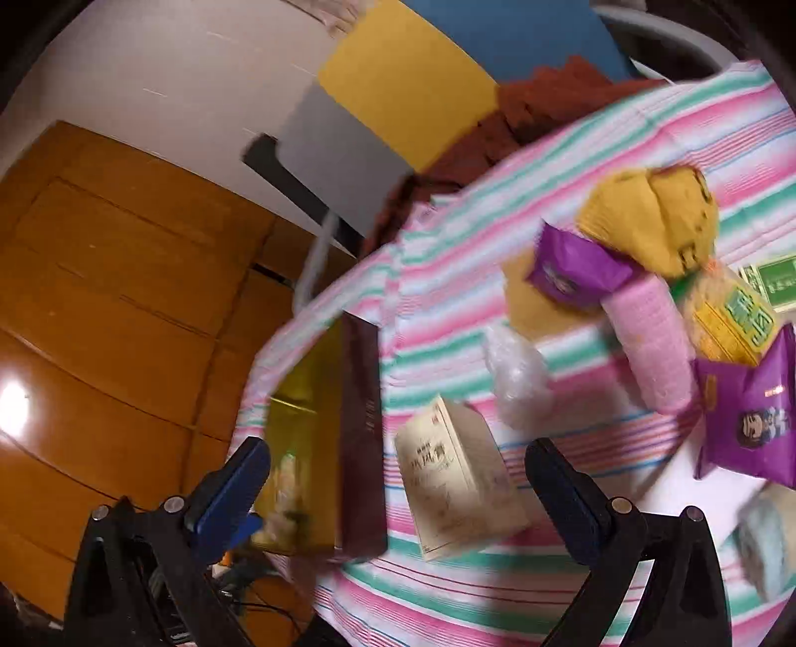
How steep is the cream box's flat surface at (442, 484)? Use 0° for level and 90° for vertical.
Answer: 2°
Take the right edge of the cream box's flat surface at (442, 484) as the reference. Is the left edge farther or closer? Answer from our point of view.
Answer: farther
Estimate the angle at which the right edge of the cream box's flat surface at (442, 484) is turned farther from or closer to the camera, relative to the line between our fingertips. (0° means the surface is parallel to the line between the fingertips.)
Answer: 48° closer
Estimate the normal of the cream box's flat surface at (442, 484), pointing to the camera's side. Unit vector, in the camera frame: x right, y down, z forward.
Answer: x=-0.73, y=-0.39, z=-0.55
